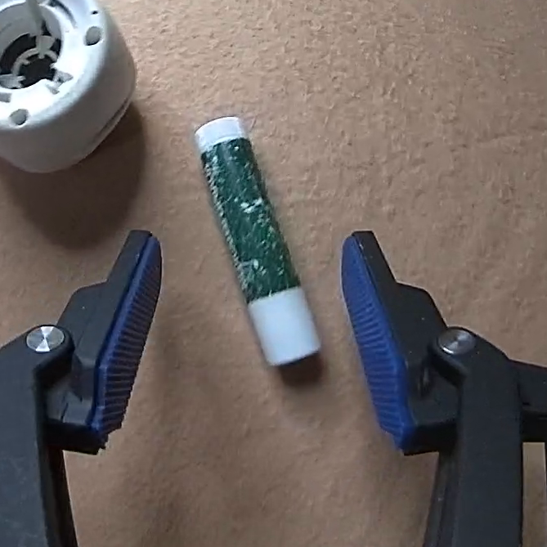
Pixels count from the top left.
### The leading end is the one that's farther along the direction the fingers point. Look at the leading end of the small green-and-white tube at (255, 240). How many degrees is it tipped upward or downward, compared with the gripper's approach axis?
51 degrees up

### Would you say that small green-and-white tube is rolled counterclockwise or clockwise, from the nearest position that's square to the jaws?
CCW

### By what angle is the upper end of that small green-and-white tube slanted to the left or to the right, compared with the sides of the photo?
19 degrees left

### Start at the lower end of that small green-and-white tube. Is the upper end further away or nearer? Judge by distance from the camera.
further away

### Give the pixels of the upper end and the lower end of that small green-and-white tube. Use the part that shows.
(215, 119) and (297, 360)

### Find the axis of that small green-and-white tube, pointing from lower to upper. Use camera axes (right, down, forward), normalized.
x=-0.32, y=-0.94, z=0.09

